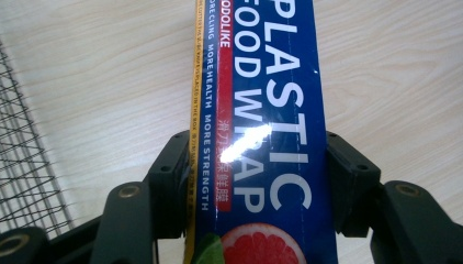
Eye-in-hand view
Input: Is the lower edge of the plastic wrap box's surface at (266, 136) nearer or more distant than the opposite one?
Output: nearer
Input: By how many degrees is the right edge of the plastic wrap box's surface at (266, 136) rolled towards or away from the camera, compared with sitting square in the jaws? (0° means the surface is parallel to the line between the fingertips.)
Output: away by 8°
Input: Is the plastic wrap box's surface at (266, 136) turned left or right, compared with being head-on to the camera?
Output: right
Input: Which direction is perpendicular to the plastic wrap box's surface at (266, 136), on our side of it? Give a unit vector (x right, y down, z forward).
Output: [0.15, -0.29, -0.95]
